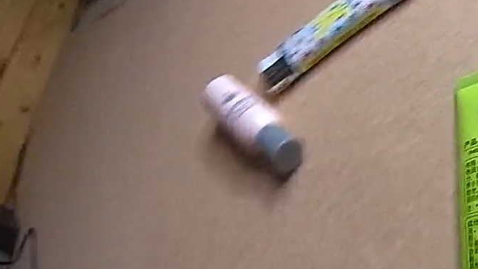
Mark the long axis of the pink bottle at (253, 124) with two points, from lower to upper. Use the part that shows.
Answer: (297, 167) and (211, 80)
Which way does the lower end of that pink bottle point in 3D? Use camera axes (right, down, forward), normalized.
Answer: x=0.49, y=0.49, z=-0.72
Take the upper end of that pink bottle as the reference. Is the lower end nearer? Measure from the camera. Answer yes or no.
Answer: yes
